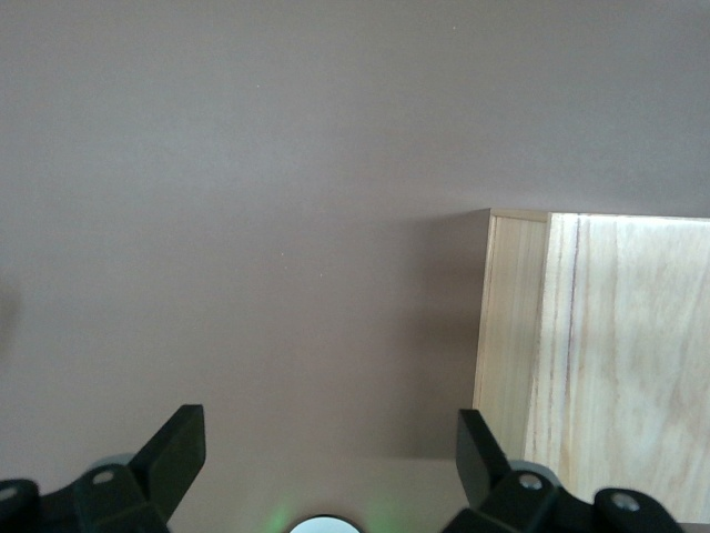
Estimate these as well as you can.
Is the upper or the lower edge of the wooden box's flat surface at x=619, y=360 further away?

the lower edge

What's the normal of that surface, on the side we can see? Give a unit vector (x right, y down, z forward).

x=-0.01, y=0.15, z=-0.99

